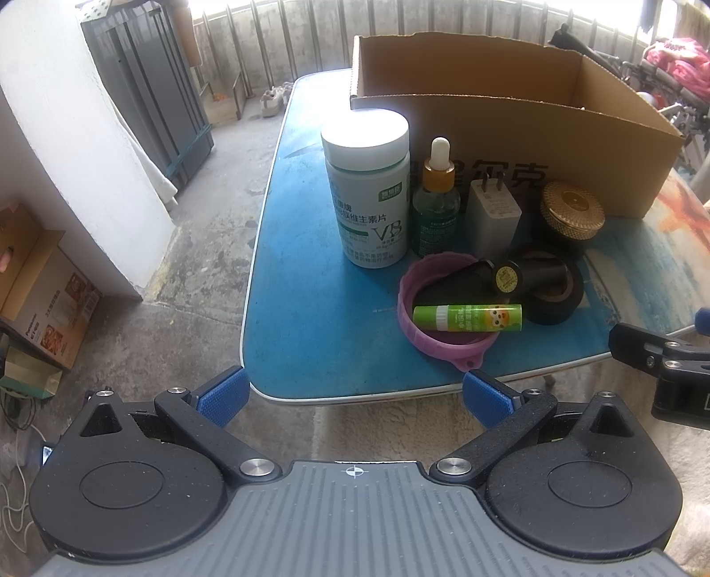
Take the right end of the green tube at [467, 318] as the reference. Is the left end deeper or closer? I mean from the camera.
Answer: deeper
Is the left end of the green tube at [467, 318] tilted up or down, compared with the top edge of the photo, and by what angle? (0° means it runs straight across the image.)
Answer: 1° down
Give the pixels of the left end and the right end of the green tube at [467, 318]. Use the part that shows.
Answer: [412, 319] and [522, 317]
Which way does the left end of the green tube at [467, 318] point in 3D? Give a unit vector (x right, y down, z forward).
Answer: [-0.88, 0.04, 0.48]
